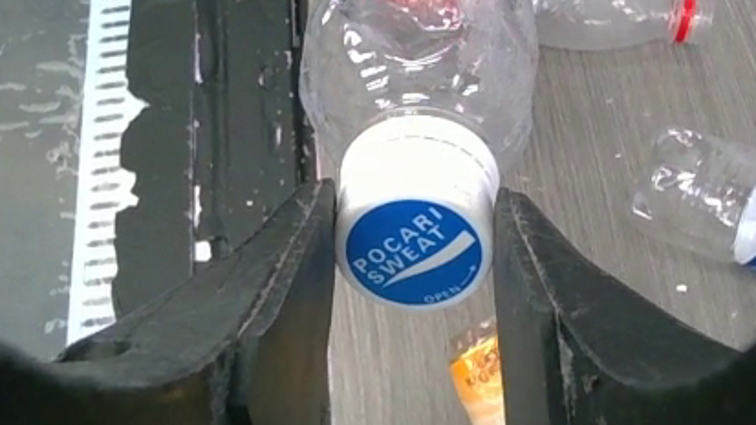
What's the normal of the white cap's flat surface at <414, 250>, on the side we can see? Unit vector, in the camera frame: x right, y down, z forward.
(-0.04, 0.59, -0.81)
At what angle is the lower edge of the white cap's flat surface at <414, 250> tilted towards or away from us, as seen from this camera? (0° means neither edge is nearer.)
Away from us by 39 deg.
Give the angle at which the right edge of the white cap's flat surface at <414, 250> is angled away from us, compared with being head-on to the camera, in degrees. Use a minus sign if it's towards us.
0
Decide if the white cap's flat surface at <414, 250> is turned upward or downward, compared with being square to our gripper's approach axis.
Upward.
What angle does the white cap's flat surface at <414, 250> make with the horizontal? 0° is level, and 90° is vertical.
54 deg.
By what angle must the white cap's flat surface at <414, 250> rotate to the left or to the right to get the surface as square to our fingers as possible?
Turn it to the left by 1 deg.
